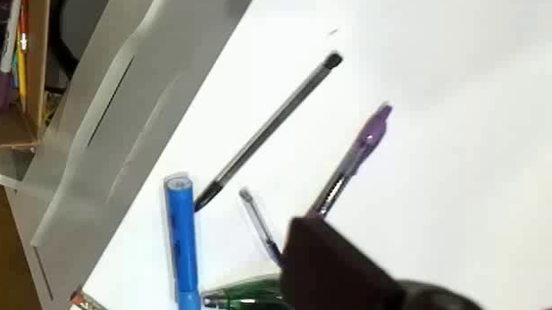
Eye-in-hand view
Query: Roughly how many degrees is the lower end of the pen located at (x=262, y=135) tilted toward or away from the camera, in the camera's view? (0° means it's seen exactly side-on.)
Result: Toward the camera by 1°.
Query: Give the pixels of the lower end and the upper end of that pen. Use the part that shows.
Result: (x=193, y=209) and (x=338, y=54)
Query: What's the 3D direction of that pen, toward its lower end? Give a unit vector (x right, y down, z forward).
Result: [-0.65, 0.76, 0.00]
